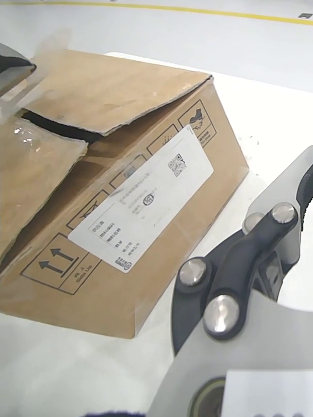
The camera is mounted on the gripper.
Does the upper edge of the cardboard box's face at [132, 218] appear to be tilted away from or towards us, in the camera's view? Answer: Towards.
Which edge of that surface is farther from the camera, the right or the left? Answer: Right.
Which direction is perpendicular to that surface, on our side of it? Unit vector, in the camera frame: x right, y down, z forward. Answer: [0.62, 0.36, -0.69]
